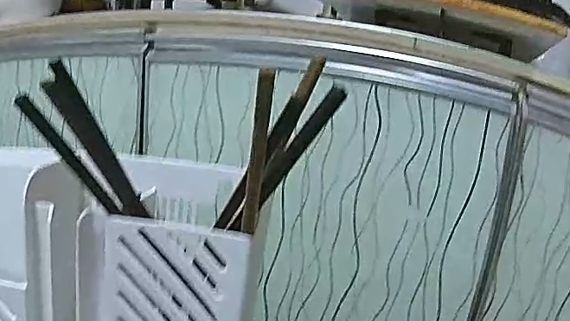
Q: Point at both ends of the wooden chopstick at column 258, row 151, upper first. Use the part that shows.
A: column 267, row 68 and column 247, row 233
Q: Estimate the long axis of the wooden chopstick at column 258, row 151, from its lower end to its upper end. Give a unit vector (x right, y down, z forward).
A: (0.15, -0.78, -0.60)
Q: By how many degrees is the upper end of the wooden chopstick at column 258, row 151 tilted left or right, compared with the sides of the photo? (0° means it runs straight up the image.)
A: Right by 7 degrees
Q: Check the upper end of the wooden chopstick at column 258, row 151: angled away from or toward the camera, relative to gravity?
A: Toward
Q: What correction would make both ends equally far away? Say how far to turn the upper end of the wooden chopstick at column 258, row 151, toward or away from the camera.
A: Turn it away from the camera by 38 degrees
